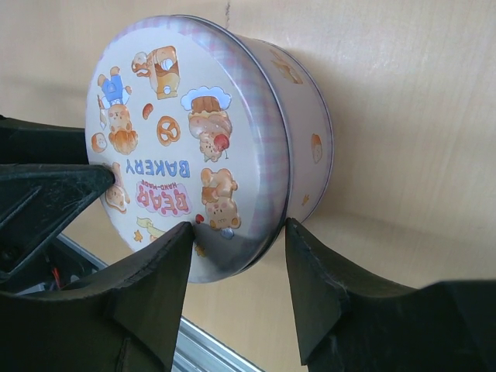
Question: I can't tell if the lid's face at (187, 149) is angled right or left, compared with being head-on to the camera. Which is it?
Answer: left

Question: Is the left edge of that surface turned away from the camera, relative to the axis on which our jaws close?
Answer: yes

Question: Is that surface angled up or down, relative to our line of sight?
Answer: down

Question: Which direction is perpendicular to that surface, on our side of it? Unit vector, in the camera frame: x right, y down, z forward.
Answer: (-0.52, 0.24, -0.82)

